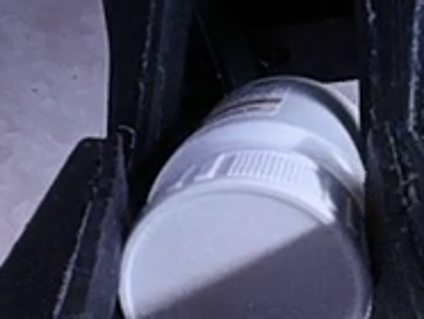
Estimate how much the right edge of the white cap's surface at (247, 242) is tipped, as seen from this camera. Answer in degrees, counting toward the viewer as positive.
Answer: 7
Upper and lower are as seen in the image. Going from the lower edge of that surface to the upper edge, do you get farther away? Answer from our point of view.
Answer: No
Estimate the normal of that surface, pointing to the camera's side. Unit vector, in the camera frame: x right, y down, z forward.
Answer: (-0.16, 0.20, -0.97)
